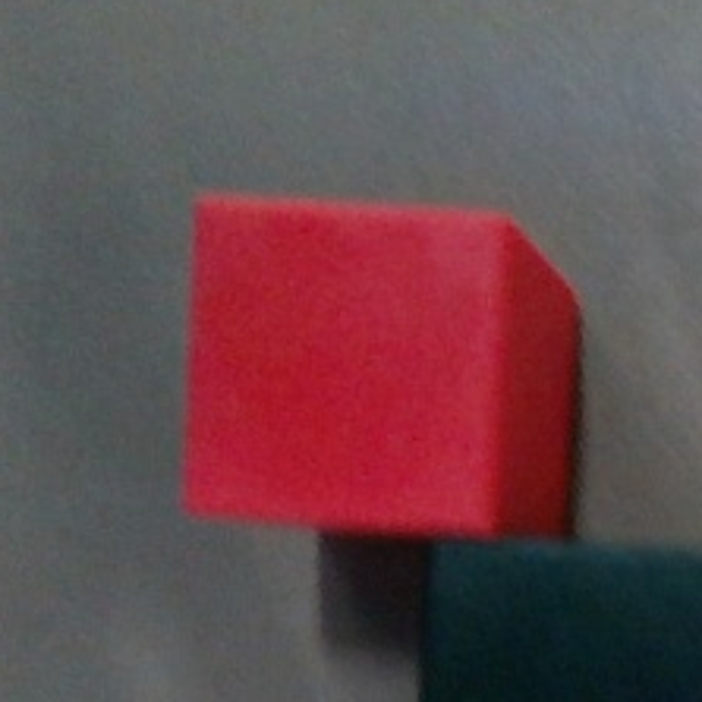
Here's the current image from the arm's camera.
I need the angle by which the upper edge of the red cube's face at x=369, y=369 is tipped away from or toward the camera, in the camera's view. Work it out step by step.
Normal (right, down, forward): x=-0.34, y=-0.14, z=-0.93
Result: 8 degrees away

